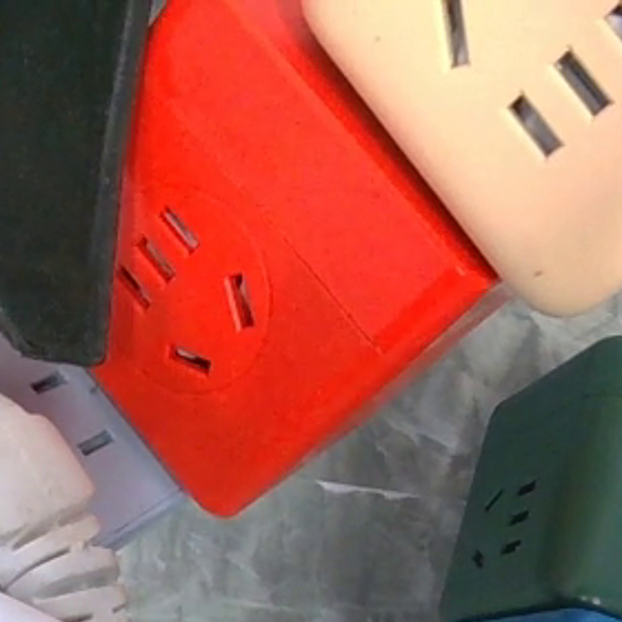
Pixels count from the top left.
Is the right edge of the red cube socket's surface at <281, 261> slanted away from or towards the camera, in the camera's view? Towards.
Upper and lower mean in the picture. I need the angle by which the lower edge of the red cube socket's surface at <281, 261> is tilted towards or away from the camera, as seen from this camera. Away by 14 deg.
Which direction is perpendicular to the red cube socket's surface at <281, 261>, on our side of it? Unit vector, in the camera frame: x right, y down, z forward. (-0.52, 0.23, -0.82)
